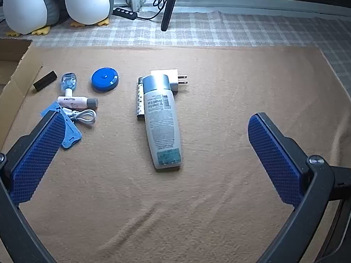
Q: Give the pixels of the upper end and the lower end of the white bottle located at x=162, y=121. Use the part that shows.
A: x=156, y=74 and x=168, y=167
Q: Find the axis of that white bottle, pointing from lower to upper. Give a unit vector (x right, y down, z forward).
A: x=-0.14, y=-0.96, z=0.23
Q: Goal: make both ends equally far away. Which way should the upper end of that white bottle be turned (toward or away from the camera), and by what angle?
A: Turn it toward the camera by 18 degrees.
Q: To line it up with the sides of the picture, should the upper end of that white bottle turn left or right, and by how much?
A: Turn it right by 7 degrees.
